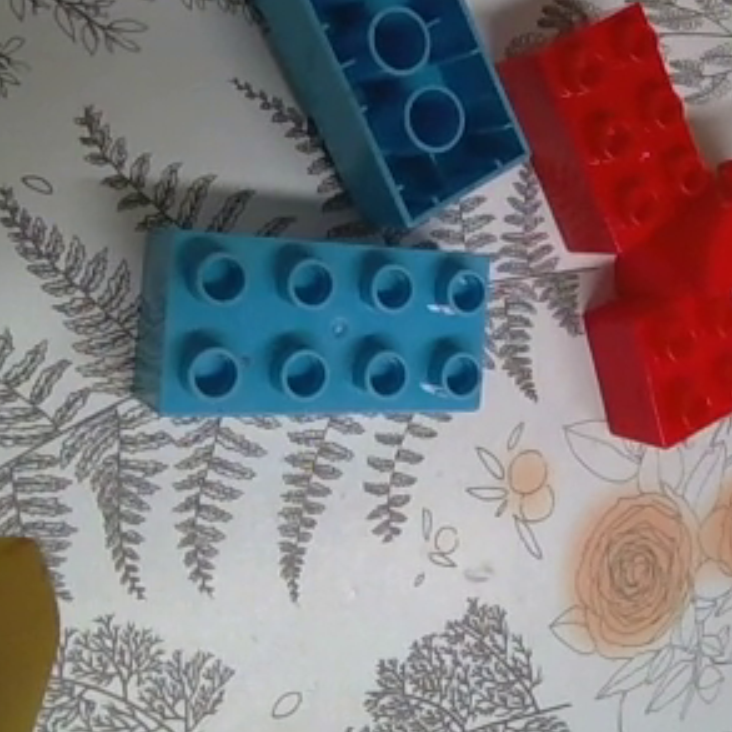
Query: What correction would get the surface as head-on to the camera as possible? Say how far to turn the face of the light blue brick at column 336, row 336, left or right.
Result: turn it 23° left
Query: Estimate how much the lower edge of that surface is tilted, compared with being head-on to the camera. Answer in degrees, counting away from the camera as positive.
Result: 5
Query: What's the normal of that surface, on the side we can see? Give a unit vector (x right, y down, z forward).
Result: [0.42, 0.11, -0.90]
